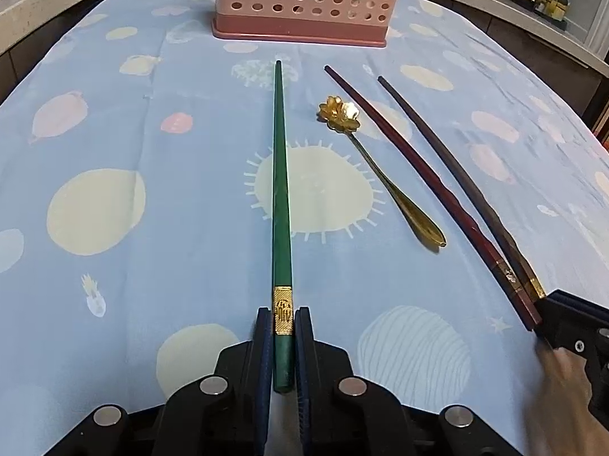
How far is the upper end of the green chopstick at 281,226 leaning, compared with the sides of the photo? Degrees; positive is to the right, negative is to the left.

-1

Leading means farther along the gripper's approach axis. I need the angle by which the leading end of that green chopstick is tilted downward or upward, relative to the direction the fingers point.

36 deg up.

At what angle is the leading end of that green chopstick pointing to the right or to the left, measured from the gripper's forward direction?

1 deg left.

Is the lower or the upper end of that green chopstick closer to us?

Lower.

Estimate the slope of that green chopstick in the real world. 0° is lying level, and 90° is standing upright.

1 deg.

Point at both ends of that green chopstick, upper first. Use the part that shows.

278,61 and 284,392

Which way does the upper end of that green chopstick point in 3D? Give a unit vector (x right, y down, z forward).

(-0.06, -0.78, 0.62)

